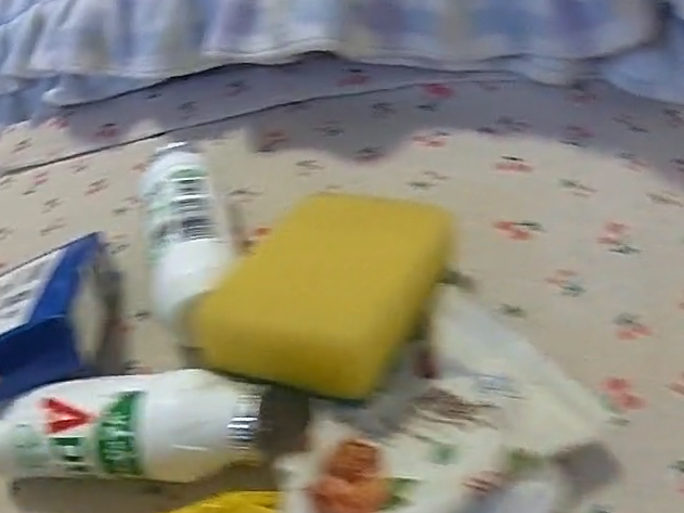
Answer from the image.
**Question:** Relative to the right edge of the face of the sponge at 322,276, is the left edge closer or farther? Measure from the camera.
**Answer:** farther

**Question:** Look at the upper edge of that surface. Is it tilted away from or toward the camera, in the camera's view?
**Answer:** away

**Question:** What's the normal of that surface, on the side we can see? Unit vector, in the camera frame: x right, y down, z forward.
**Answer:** [-0.13, -0.80, -0.59]

